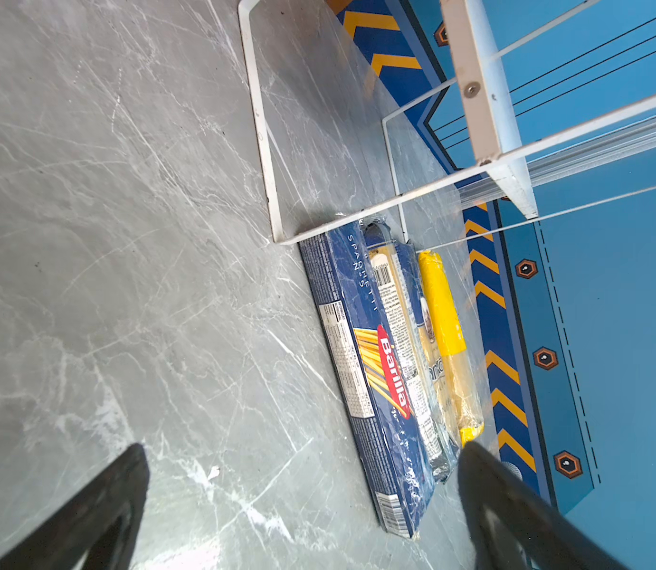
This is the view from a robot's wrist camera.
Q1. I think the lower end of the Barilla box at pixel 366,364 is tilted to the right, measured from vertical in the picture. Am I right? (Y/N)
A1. Y

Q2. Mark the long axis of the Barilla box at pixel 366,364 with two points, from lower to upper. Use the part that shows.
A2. 416,536 and 327,230

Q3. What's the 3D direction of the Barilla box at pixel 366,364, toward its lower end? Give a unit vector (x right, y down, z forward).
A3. x=0.30, y=0.95, z=0.06

